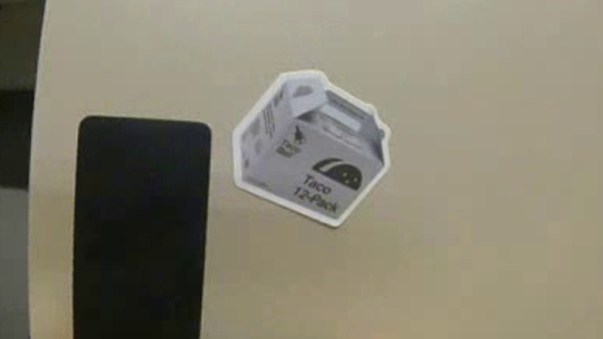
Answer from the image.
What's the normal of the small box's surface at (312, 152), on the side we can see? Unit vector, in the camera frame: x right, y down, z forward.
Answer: [0.13, 0.02, -0.99]
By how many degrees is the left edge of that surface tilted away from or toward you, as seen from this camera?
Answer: Toward me by 8 deg.
